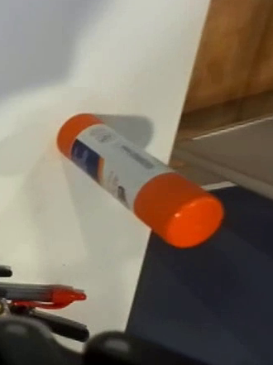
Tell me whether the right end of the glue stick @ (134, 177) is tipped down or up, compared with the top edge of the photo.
Down
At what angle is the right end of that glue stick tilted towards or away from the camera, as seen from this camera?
45° towards the camera
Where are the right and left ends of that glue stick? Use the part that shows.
(209, 237) and (65, 122)
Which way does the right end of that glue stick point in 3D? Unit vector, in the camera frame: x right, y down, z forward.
(0.53, 0.49, -0.69)
